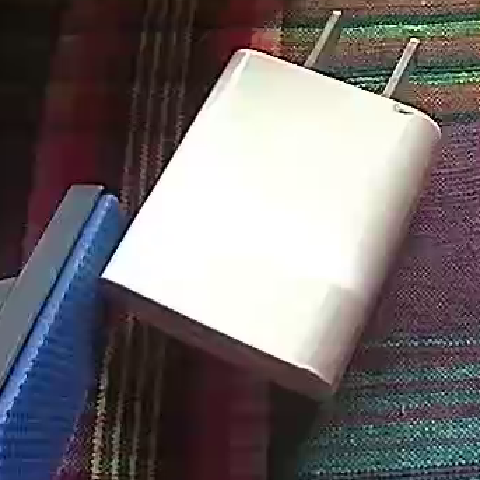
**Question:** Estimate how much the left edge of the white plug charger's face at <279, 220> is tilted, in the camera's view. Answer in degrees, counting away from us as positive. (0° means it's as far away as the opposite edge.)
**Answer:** 0

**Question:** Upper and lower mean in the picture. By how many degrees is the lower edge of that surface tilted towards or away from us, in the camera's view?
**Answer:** towards us by 24°

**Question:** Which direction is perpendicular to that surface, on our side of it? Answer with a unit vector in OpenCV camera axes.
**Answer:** (-0.03, -0.38, -0.92)

